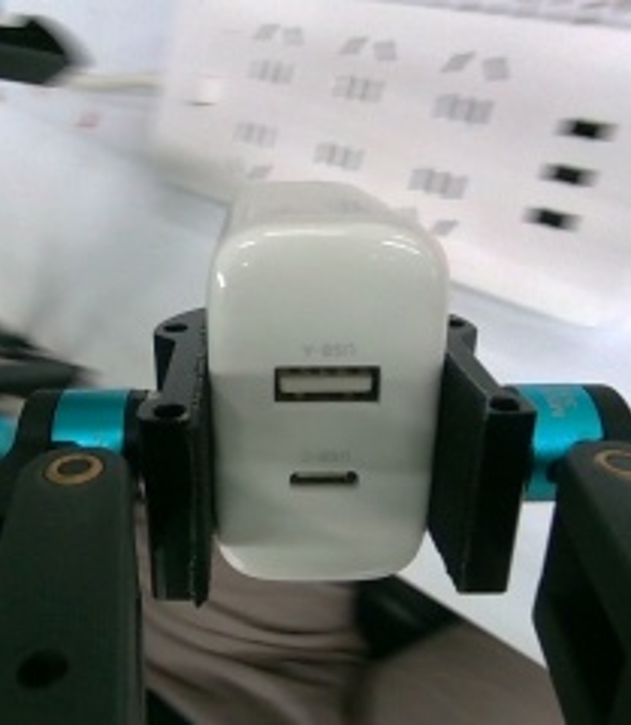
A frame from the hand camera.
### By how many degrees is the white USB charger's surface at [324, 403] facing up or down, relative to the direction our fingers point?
down by 1°

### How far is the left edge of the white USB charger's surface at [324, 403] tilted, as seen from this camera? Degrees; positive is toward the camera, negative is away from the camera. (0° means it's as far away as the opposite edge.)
6

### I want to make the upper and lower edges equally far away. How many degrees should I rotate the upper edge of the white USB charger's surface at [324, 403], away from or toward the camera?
turn it away from the camera by 23°

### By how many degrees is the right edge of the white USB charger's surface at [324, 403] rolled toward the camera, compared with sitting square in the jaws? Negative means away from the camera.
1

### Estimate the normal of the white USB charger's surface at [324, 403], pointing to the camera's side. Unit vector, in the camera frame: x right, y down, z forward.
x=0.09, y=0.33, z=-0.94

